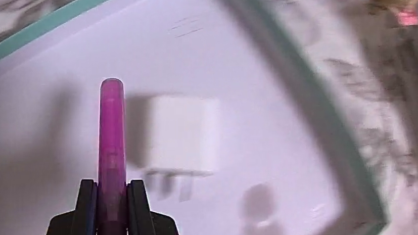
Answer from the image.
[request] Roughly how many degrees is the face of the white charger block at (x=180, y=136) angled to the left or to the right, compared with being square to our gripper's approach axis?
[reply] 9 degrees to the left.
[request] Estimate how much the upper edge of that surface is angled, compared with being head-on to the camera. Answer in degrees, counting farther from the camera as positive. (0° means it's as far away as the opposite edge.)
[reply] 10
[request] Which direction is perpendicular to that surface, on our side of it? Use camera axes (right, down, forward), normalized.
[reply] (0.19, -0.23, -0.96)
